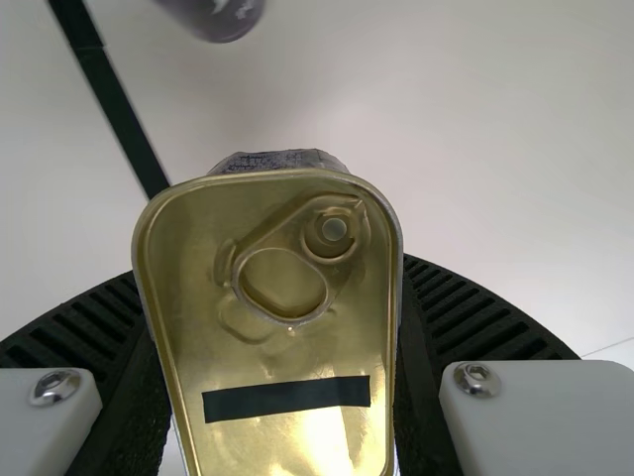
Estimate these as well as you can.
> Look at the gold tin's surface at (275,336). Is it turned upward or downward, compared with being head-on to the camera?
Down.
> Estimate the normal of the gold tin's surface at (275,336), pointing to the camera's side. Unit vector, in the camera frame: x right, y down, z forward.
(0.06, 0.23, -0.97)
